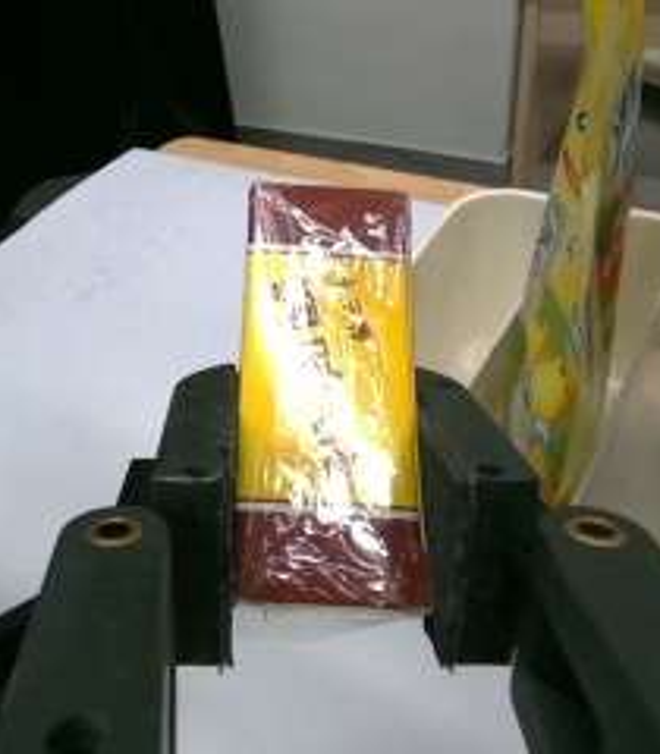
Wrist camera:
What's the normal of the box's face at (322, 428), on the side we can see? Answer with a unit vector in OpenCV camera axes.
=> (0.07, -0.43, -0.90)
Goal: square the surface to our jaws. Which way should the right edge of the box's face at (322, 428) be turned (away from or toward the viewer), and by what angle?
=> turn it away from the viewer by 2 degrees
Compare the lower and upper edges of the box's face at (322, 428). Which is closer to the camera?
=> lower
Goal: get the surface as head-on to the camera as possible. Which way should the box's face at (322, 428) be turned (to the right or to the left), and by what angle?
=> turn it left by 4 degrees
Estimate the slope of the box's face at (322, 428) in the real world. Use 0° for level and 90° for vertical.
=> 21 degrees
